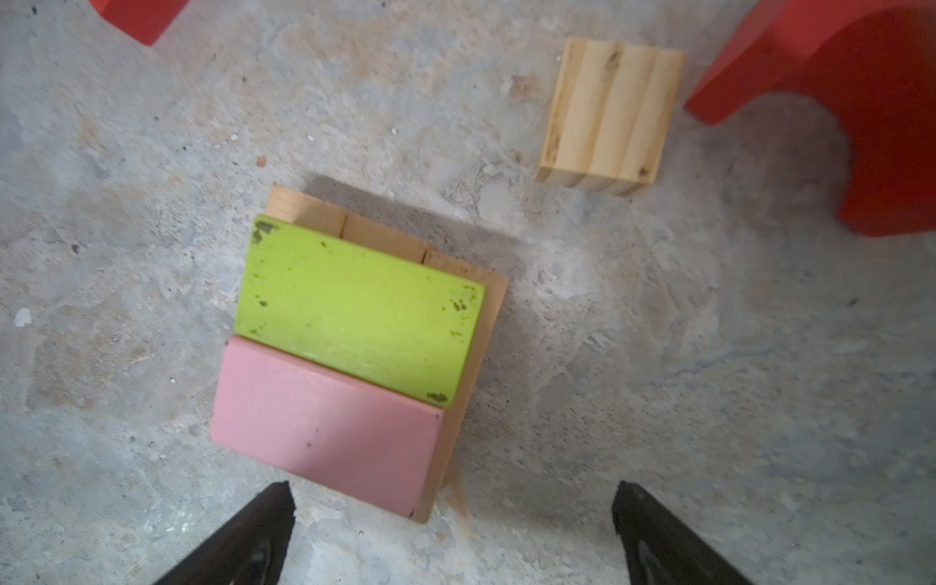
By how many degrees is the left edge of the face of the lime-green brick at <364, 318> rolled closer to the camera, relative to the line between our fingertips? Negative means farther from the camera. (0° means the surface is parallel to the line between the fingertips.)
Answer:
-8
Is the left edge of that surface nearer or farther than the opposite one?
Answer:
farther
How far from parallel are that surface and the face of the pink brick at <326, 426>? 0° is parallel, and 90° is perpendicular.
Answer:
3 degrees
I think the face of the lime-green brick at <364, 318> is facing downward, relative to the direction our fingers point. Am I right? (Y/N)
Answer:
N
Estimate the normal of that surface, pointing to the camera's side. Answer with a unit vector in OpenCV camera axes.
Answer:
x=-0.07, y=0.02, z=-1.00
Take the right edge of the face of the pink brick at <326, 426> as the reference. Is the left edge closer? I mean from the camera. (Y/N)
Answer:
N
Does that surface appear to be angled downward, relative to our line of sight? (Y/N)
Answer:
Y
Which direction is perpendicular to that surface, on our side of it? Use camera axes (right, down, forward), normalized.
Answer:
x=-0.08, y=0.07, z=-0.99
